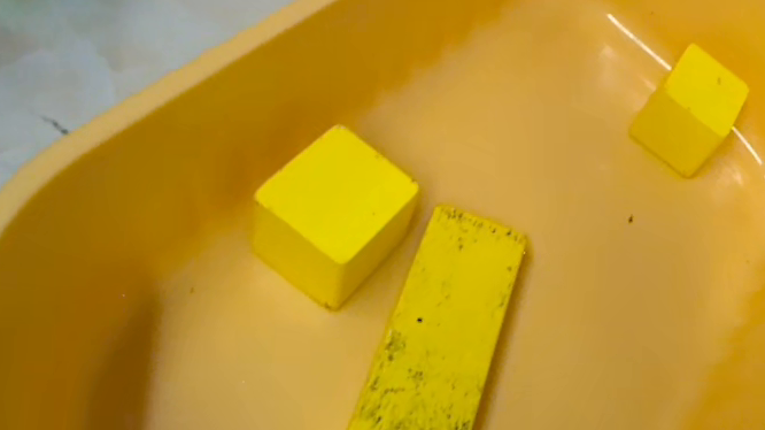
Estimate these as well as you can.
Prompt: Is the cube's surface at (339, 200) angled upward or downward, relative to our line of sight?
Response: Up.

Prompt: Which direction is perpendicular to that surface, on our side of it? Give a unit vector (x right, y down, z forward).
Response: x=0.11, y=-0.43, z=-0.90

